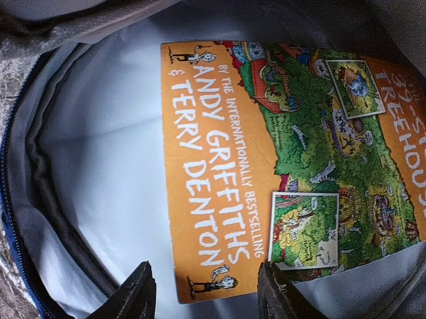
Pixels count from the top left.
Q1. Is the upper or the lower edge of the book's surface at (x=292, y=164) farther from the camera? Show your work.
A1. Normal (right, down, forward): [0.06, -0.18, -0.98]
Result: The upper edge

